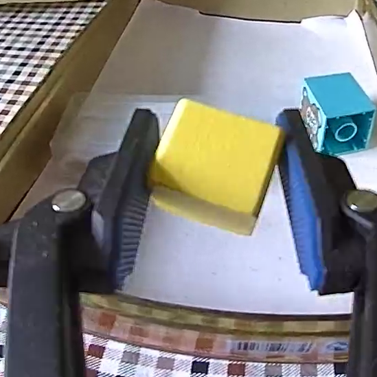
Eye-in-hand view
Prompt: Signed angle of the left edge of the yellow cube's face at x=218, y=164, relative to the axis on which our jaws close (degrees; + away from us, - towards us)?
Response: 2

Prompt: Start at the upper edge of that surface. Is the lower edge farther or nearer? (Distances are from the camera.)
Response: Nearer.

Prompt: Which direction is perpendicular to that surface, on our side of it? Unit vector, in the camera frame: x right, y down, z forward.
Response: x=-0.08, y=-0.24, z=-0.97

